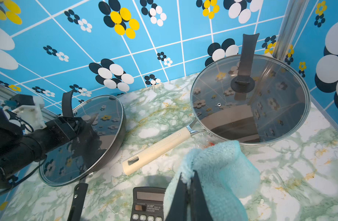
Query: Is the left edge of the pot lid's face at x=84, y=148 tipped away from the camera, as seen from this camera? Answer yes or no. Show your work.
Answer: Normal (right, down, forward): (-0.33, -0.58, -0.75)
Result: yes
